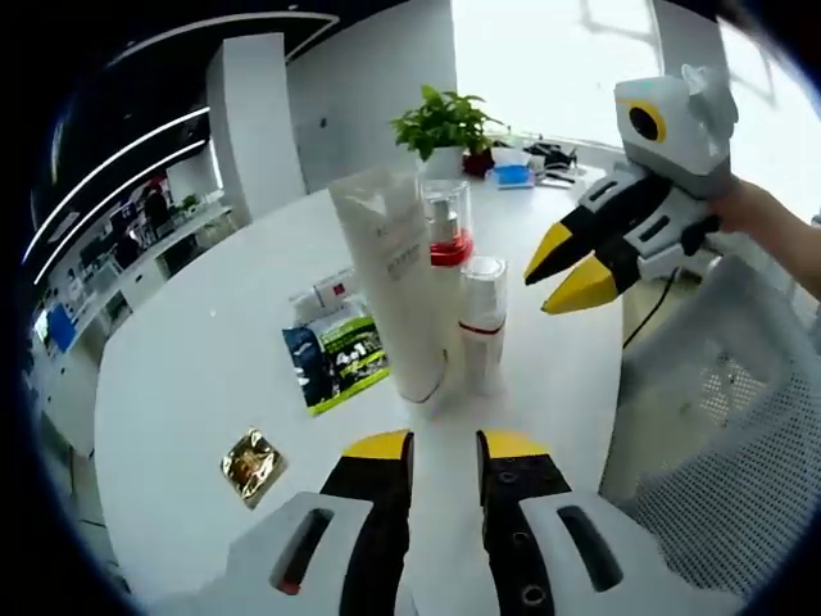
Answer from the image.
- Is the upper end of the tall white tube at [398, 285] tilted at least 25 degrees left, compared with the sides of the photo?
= no
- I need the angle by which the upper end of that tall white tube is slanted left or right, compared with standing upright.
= 2 degrees left
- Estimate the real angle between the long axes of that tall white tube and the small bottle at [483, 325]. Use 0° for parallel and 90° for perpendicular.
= 3 degrees
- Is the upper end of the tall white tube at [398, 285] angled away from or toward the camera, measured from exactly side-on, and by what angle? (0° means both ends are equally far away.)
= 37 degrees toward
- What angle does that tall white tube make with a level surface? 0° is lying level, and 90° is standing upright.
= 87 degrees
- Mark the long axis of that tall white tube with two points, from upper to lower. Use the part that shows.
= [373, 170] and [428, 401]
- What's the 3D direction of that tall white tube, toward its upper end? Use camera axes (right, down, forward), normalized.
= [-0.18, -0.80, -0.58]
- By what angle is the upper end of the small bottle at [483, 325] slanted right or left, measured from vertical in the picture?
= 1 degree right
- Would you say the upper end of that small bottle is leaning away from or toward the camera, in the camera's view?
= toward
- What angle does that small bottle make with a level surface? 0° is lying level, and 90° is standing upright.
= 86 degrees
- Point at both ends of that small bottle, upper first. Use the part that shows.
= [483, 255] and [480, 394]
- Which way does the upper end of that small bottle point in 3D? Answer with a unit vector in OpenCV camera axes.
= [-0.14, -0.83, -0.55]
